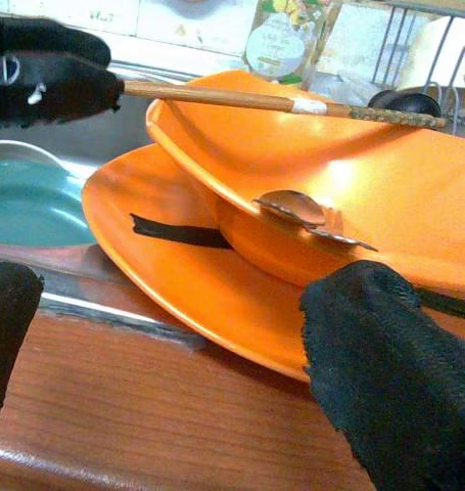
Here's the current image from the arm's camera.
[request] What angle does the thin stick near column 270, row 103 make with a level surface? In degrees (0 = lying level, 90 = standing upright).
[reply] 6°.
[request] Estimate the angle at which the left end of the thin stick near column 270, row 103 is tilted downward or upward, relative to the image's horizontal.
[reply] Up by 6°.
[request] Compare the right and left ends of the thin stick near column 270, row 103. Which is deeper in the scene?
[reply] Right.
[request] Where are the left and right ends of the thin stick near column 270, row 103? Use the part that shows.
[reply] column 124, row 87 and column 446, row 122
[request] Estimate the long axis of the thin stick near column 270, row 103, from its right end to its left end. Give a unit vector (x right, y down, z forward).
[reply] [-0.87, 0.01, -0.49]
